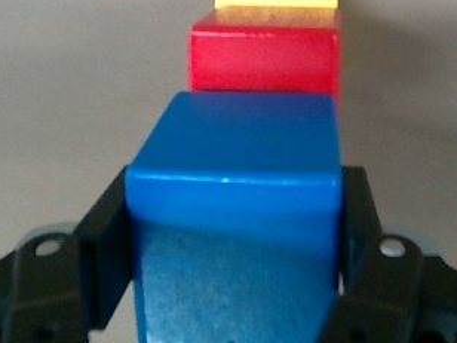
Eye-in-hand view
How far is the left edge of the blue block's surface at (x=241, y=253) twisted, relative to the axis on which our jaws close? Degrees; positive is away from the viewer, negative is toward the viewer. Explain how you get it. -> Normal (right, down, forward): x=-0.15, y=0.41, z=-0.90
Line between the fingertips: x=1.00, y=0.00, z=-0.09
Result: 4
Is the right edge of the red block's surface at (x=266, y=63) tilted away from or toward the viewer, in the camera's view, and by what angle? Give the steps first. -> Normal (right, down, forward): x=-0.19, y=0.39, z=-0.90
Result: 8° toward
